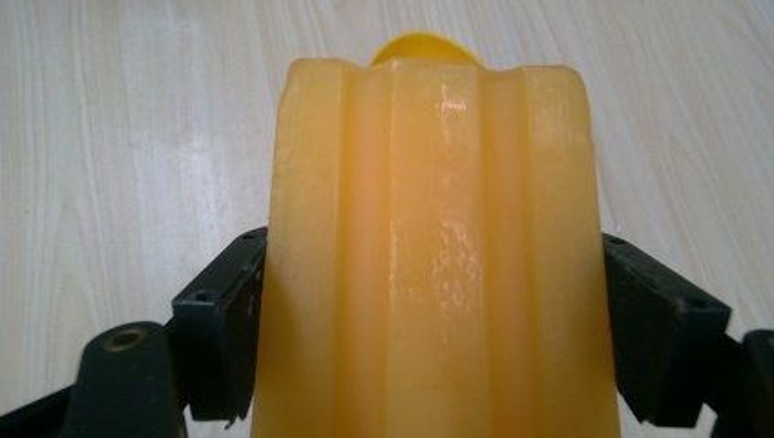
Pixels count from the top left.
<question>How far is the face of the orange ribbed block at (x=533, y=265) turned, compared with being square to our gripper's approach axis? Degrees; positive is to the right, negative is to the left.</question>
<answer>-2</answer>
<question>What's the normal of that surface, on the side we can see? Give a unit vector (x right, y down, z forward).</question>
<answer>(-0.02, -0.17, -0.98)</answer>
